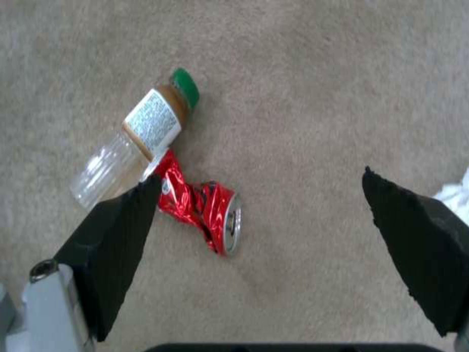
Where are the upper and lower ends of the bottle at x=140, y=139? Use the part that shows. x=194, y=82 and x=79, y=203
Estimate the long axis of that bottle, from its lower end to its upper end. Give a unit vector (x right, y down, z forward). (0.72, -0.66, 0.23)
